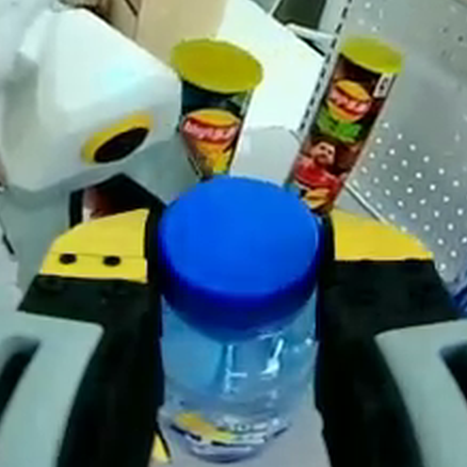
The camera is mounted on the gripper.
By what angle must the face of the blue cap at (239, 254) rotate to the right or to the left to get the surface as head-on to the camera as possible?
turn it to the left by 5°

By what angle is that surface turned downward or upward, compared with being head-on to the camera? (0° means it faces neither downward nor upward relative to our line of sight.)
upward by 25°

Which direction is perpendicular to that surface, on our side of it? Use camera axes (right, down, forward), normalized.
[0.06, -0.46, -0.89]

